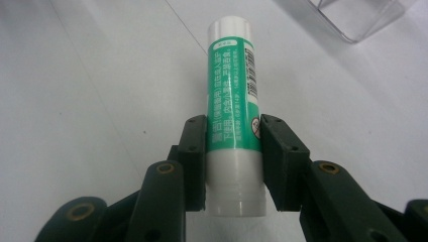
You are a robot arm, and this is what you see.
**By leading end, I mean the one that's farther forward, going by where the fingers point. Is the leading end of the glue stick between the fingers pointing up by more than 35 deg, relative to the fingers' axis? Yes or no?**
Yes.

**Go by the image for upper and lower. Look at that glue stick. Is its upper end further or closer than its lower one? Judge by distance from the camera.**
Further.

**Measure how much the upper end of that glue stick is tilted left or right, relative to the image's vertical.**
1 deg left.

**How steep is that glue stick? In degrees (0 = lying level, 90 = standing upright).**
3 deg.

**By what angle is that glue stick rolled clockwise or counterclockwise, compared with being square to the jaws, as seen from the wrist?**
0 deg.

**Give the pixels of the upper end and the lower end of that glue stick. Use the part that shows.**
(231, 16) and (235, 216)

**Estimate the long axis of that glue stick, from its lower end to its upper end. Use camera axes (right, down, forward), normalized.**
[0.00, -0.97, 0.23]

